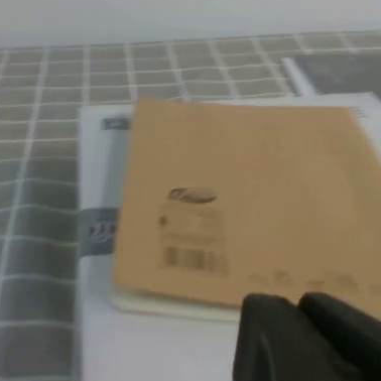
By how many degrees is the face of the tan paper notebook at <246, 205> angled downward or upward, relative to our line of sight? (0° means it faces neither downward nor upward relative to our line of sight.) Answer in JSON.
{"direction": "up", "degrees": 58}
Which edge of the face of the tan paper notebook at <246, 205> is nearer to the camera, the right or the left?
the left edge
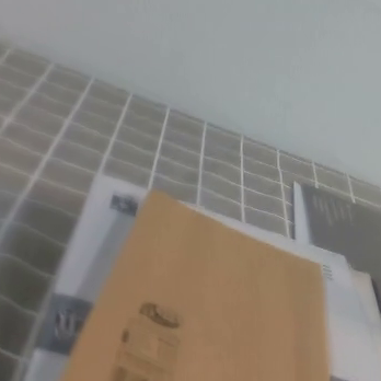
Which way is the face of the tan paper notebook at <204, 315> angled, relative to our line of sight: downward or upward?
up
